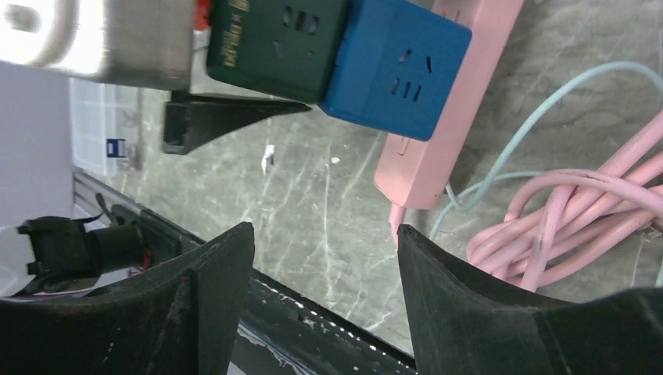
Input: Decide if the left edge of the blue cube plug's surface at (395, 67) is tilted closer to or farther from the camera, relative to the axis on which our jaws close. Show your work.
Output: Normal (right, down, forward): [0.32, 0.45, -0.84]
Line between the fingertips: [1.00, 0.00, -0.02]
Result: closer to the camera
